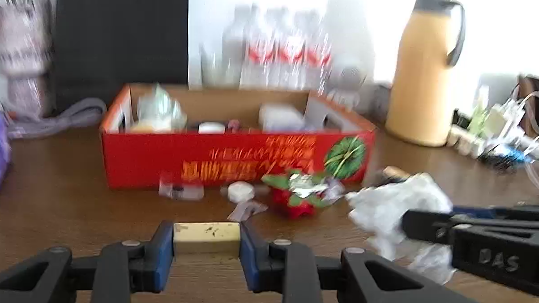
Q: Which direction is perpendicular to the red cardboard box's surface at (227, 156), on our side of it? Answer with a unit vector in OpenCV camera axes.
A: (0.26, 0.43, -0.87)
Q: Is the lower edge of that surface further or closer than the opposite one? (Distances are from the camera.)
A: Further
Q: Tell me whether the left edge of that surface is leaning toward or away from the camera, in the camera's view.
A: Toward the camera
